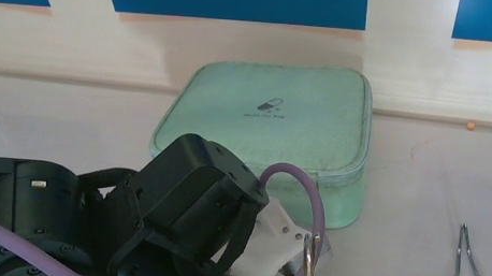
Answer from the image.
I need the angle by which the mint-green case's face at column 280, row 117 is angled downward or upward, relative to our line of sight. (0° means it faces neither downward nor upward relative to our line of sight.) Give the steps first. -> Normal (right, down, forward): [-0.10, -0.78, -0.62]
Result: Upward by 54 deg
